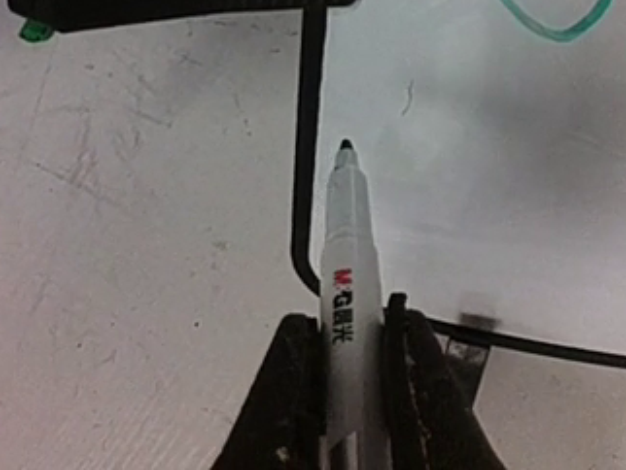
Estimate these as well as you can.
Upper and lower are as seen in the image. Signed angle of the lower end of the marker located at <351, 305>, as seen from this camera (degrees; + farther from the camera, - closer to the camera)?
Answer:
-50
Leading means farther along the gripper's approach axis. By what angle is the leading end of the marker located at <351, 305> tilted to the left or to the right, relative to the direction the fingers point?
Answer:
0 degrees
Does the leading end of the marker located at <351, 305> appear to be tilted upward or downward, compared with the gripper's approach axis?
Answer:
downward
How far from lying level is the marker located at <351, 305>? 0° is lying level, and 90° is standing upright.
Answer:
35 degrees
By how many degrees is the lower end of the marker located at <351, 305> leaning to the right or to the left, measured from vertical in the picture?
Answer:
1 degree to the right
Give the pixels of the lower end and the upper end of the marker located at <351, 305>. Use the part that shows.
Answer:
<354, 469> and <348, 140>
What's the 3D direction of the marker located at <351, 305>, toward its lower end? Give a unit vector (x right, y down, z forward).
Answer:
[-0.04, 0.61, -0.79]
